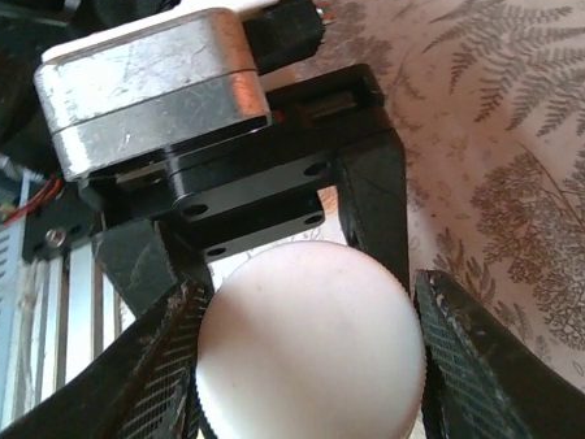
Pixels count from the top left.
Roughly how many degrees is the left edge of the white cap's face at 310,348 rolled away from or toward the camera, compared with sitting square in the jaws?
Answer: 0 deg
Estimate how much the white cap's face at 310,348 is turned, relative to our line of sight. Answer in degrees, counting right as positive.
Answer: 0
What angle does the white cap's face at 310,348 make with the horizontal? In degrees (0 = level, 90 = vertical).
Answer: 23 deg
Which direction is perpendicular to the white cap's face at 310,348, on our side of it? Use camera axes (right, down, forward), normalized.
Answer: [-0.03, -0.23, -0.97]
